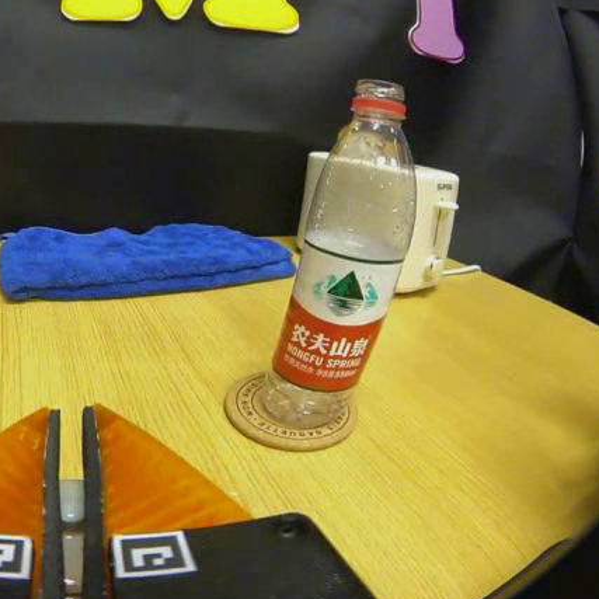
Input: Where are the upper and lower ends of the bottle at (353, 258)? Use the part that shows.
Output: (383, 81) and (287, 426)
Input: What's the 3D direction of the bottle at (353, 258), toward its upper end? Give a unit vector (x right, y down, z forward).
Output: x=0.26, y=-0.93, z=-0.25
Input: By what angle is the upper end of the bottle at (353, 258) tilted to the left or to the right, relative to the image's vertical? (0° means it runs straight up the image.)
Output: 15° right
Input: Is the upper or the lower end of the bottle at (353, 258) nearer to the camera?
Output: upper
